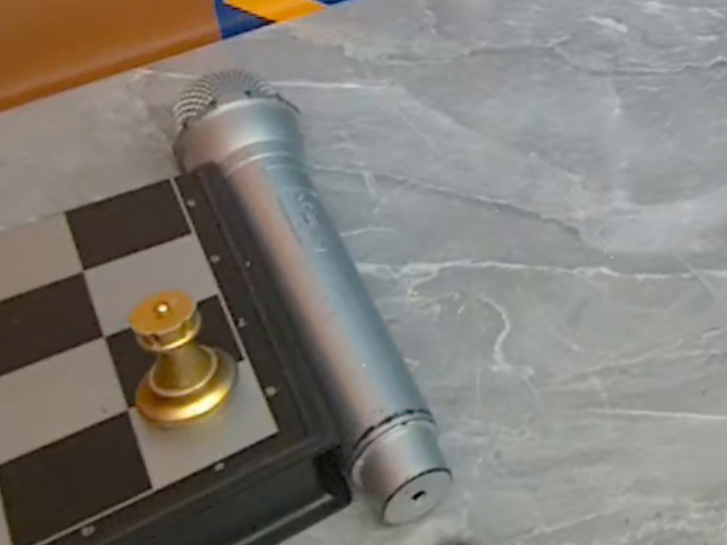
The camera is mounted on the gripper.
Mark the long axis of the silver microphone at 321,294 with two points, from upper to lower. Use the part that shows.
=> 208,73 and 431,509
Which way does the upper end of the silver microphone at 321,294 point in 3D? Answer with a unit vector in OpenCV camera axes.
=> [-0.38, -0.69, 0.62]
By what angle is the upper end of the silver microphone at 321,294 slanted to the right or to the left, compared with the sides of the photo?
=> Left by 27 degrees
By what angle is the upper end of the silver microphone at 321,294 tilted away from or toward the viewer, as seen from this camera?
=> Away by 40 degrees
